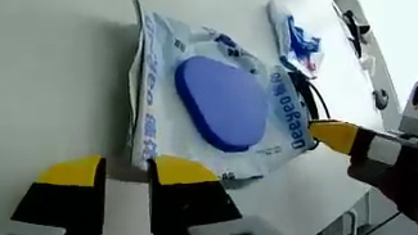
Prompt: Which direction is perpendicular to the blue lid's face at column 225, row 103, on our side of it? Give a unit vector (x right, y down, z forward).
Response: x=0.71, y=-0.30, z=-0.64

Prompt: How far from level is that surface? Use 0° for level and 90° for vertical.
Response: 2°.

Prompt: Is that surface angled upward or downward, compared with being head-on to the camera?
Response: Upward.

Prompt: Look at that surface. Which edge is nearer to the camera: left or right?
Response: The left edge.

